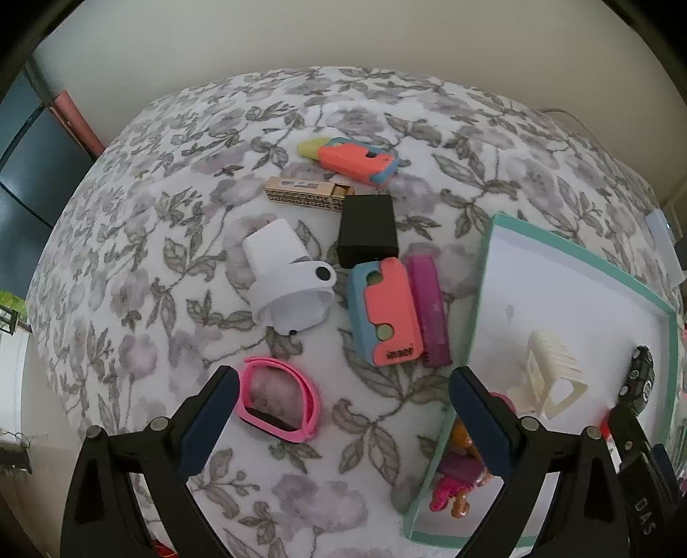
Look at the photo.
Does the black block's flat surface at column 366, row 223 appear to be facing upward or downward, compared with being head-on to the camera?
Upward.

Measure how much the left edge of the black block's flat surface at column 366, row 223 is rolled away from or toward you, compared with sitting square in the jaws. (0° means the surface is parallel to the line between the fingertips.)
6 degrees away from me.

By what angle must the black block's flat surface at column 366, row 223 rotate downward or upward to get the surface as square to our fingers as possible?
Turn it 41 degrees downward.

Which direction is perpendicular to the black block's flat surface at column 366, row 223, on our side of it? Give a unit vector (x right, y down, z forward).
[-0.10, -0.48, -0.87]

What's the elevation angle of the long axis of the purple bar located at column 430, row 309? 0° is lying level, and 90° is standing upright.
1 degree.

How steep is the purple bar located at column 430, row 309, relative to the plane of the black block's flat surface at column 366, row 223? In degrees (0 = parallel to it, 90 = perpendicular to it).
4 degrees.

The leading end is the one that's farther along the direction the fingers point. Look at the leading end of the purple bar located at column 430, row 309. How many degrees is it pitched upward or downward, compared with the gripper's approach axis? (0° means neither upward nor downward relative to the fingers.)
53 degrees upward.

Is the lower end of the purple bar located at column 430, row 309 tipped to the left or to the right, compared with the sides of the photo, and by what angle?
11 degrees to the right.

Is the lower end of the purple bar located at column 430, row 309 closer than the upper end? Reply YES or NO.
YES

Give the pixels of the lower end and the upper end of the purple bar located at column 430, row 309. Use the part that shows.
column 440, row 366 and column 418, row 253

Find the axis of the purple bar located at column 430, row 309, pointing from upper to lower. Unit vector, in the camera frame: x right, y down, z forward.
[0.09, 0.91, -0.42]

